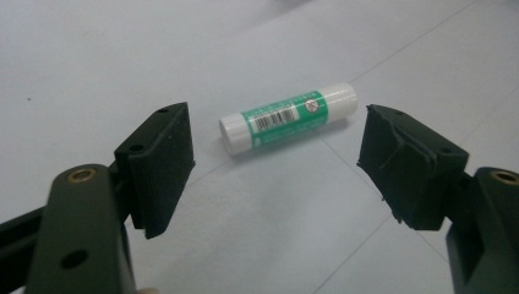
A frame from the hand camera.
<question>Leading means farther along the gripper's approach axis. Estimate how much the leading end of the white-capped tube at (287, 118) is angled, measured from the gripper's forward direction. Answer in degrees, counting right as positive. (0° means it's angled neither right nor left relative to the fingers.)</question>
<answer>70</answer>
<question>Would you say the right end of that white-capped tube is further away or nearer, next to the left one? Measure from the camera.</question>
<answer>further away</answer>
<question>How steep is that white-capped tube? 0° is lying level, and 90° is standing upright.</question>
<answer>1°</answer>
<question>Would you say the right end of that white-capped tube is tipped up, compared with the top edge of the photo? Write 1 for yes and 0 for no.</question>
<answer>1</answer>
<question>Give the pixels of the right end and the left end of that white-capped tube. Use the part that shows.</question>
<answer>(356, 95) and (222, 139)</answer>
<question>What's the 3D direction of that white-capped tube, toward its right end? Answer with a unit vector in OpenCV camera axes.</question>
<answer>[0.92, -0.32, 0.24]</answer>
